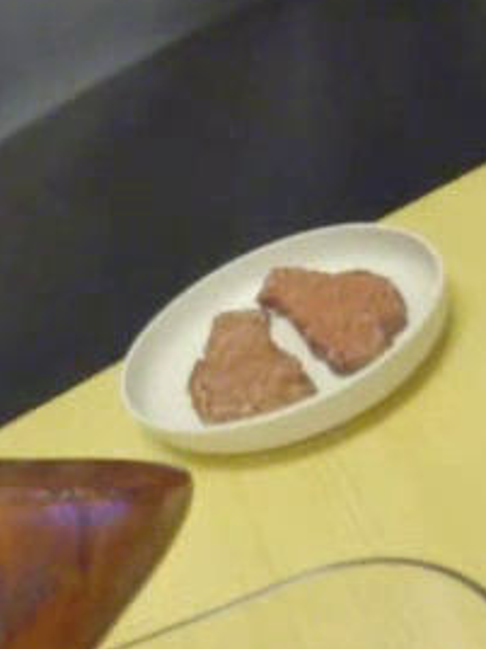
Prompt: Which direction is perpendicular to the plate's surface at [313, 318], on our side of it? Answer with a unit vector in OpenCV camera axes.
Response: (-0.41, -0.78, -0.47)

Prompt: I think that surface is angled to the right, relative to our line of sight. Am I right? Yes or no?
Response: no

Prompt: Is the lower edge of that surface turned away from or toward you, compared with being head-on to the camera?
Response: toward

